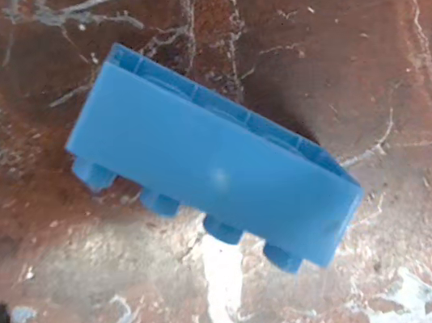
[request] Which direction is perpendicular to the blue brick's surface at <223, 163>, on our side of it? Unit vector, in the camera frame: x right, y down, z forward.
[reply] [0.12, 0.31, -0.94]
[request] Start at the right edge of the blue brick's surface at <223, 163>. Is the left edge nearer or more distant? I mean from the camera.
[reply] nearer
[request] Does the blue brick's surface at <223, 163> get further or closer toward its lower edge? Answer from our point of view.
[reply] further
